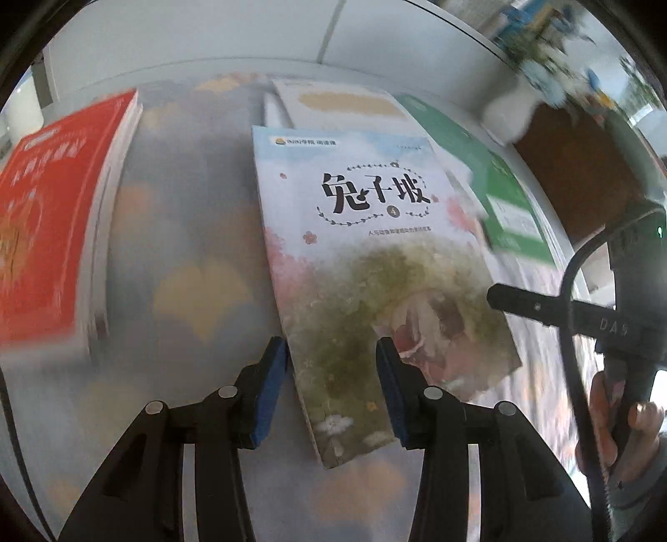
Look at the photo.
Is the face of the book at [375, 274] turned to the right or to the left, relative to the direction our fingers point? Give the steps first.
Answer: Normal (right, down, forward): (0.24, -0.36, -0.90)
Fingers: (-0.02, -0.24, 0.97)
Result: right
